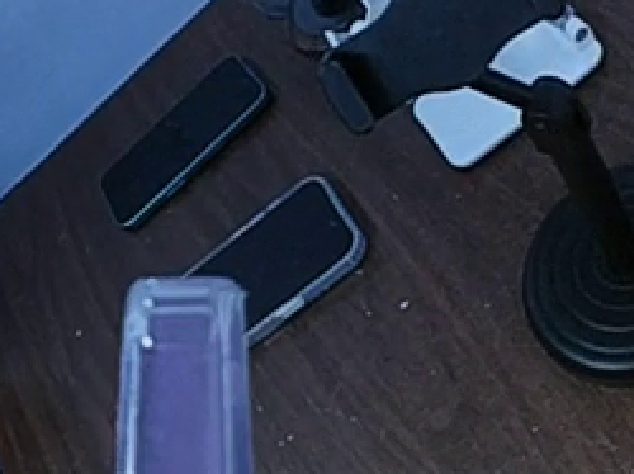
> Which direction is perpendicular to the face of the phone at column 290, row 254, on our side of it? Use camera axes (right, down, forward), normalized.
(-0.50, -0.46, -0.73)
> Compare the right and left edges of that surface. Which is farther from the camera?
the left edge
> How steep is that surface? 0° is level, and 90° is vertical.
1°
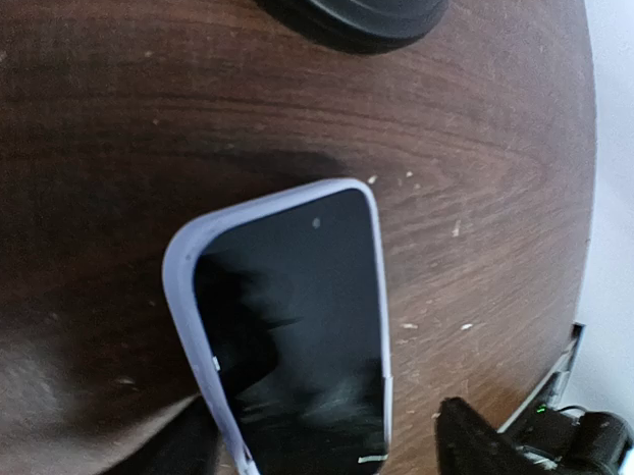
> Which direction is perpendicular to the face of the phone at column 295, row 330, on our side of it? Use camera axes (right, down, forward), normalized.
(0.61, 0.14, -0.78)
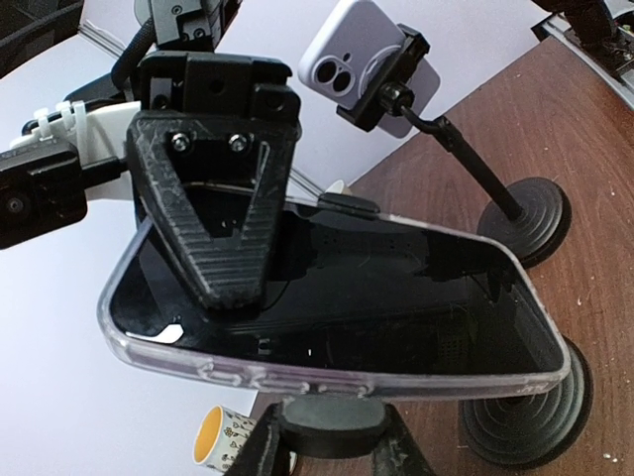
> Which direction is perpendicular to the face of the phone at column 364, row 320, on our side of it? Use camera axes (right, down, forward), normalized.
(0.21, -0.74, -0.64)
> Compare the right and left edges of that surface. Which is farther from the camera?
the right edge
